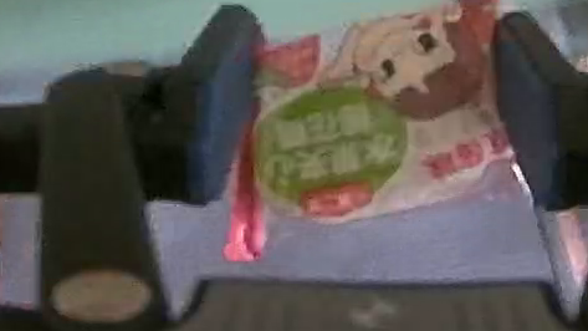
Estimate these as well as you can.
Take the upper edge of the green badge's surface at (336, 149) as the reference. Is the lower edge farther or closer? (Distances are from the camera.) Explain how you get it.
Normal (right, down, forward): (-0.15, -0.13, -0.98)
Result: closer
